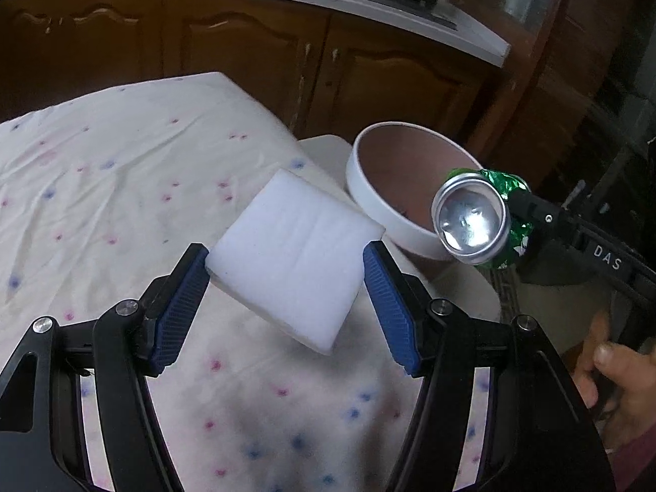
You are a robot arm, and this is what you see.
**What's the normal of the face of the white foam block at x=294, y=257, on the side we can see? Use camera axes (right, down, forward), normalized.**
(0.24, -0.40, -0.88)

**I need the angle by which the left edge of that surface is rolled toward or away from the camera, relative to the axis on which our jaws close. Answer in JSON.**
{"direction": "toward", "degrees": 6}

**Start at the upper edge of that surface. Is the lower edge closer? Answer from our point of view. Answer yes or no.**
yes

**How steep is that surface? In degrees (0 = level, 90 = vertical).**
9°

